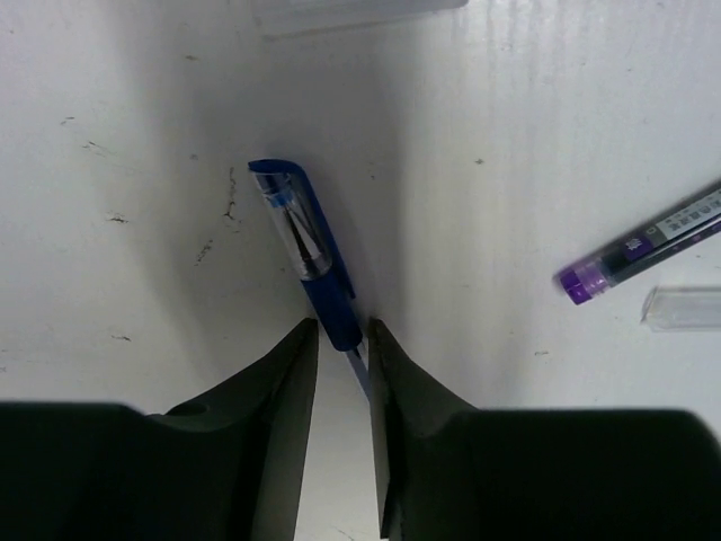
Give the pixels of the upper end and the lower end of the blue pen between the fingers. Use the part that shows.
<268, 154> and <372, 392>

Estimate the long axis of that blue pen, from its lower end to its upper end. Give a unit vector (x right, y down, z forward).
(-0.28, -0.77, -0.57)

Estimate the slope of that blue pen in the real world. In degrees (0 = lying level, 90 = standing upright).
1°

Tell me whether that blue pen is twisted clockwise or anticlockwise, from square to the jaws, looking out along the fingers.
Anticlockwise

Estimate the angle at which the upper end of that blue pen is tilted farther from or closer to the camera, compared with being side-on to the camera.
37° closer to the camera

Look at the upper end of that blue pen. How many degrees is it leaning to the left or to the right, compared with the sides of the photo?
23° to the left

